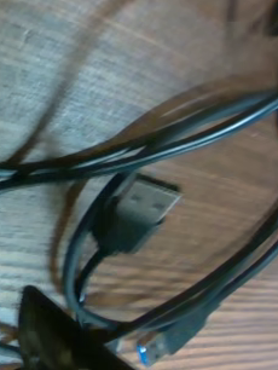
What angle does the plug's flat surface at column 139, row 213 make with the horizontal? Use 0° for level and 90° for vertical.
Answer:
3 degrees
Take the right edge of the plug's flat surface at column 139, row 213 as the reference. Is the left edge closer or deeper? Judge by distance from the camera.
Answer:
closer
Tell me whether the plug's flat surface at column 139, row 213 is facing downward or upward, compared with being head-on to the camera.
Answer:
down
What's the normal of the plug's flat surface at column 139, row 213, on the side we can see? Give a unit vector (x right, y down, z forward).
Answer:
x=0.73, y=0.39, z=-0.56
